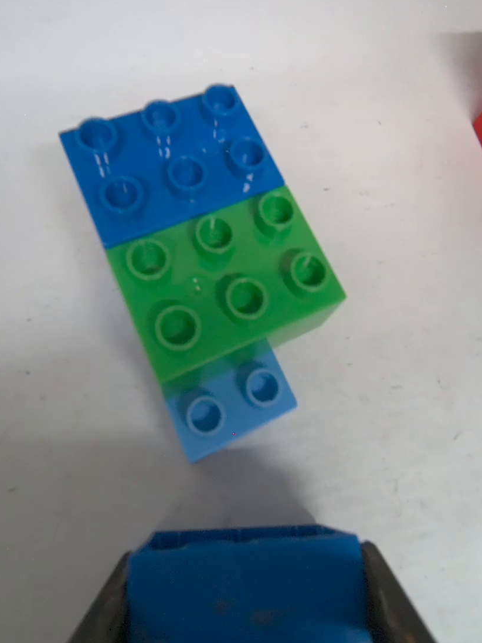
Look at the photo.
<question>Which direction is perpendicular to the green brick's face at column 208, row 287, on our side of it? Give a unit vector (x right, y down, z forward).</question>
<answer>[0.13, -0.34, -0.93]</answer>
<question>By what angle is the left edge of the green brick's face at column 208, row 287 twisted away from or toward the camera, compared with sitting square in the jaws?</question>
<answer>7 deg toward the camera</answer>
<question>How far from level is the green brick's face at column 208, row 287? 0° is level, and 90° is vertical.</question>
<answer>1 deg</answer>
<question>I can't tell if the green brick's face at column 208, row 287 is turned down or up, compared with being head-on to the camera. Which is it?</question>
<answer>up</answer>
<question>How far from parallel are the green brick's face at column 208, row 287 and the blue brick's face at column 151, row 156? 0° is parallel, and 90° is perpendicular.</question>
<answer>1 deg</answer>
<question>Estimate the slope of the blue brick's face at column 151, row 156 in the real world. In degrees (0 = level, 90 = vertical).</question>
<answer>1 deg</answer>
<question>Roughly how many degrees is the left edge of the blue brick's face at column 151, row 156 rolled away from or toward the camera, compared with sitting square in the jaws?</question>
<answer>7 deg toward the camera</answer>
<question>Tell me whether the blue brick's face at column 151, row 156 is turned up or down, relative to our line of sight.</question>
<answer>up</answer>
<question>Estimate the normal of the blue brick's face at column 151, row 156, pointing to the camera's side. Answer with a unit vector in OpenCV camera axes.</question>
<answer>[0.13, -0.33, -0.94]</answer>
